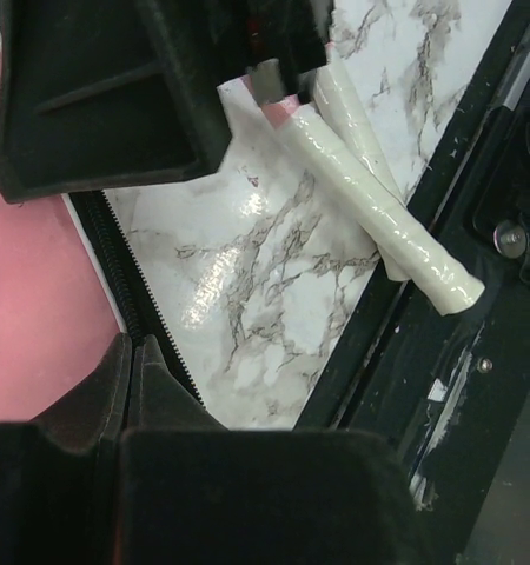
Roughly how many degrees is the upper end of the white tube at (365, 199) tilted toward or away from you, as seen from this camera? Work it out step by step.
Ends: upper (269, 101); lower (469, 306)
Axis, lower to upper (right, down, forward): [-0.69, -0.70, -0.19]
Result: Toward by 13 deg

